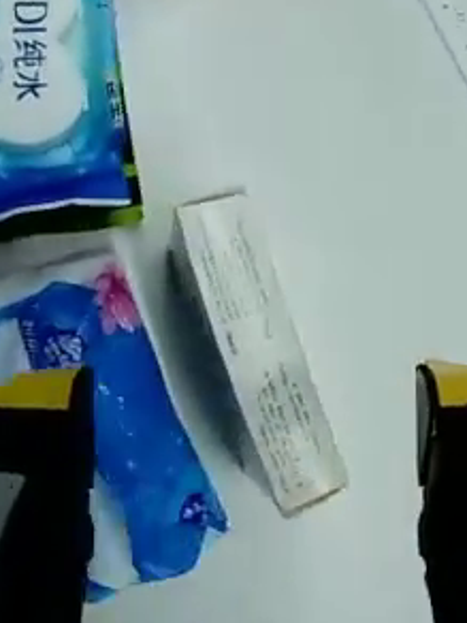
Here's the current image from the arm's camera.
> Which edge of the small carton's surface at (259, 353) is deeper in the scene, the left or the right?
The right edge.
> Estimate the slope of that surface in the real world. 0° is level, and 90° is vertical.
3 degrees.
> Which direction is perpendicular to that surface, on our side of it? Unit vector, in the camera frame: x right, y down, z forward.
[0.25, -0.11, -0.96]
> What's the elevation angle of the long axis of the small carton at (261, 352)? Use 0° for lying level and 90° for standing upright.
1 degree.
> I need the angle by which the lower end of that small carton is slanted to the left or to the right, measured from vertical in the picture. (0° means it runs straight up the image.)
To the right by 19 degrees.
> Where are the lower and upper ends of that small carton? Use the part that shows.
(316, 504) and (210, 197)
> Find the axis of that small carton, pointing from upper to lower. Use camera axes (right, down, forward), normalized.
[0.31, 0.95, -0.03]
